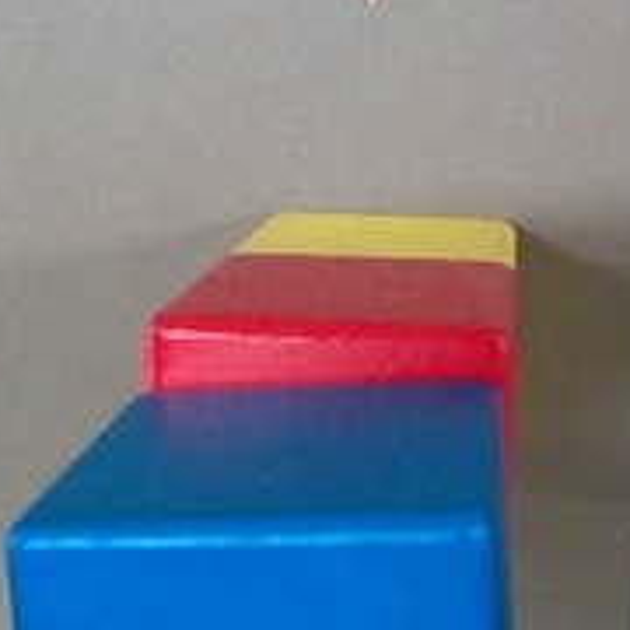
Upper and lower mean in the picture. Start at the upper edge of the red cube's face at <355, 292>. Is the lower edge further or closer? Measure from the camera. Closer
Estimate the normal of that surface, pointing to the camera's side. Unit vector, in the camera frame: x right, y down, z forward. [0.00, -0.98, -0.20]
